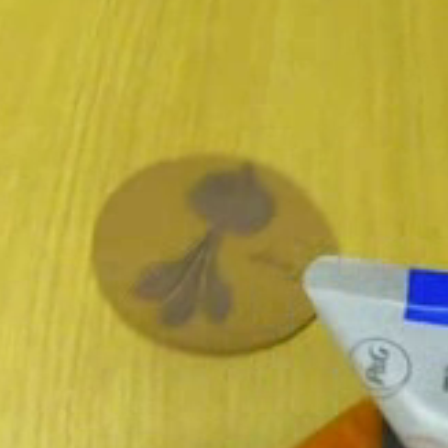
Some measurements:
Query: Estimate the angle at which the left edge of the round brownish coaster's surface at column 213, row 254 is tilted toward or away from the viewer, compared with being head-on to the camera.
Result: 5 degrees toward the viewer
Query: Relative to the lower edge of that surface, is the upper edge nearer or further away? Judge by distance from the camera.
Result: further away
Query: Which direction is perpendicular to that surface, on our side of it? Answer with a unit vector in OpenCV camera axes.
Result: [0.08, -0.53, -0.84]
